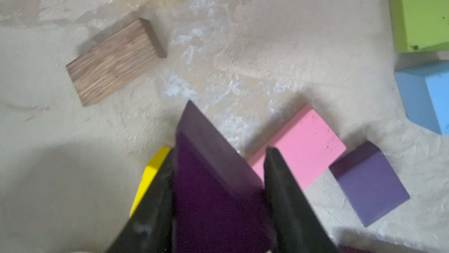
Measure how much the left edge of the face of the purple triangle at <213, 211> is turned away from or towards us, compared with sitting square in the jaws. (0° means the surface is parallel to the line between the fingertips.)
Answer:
2° away.
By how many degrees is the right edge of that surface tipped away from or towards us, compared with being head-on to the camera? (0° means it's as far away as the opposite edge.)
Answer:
4° towards.
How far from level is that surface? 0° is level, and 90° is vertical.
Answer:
12°.
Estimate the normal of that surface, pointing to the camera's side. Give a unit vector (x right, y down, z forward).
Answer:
[-0.04, 0.04, -1.00]
